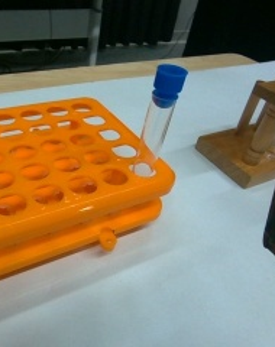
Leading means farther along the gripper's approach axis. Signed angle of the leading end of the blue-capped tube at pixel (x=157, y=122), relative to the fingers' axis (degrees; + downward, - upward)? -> 66
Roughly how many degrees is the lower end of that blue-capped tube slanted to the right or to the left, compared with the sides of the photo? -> to the left by 17 degrees
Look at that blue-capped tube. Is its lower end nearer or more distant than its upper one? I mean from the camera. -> more distant
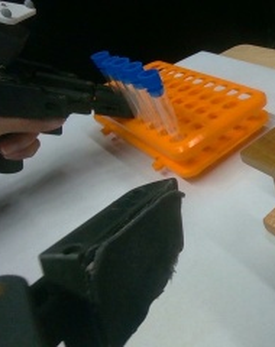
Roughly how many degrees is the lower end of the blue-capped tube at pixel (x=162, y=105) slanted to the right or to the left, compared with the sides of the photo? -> to the right by 23 degrees
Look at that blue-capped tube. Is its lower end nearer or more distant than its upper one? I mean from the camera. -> more distant
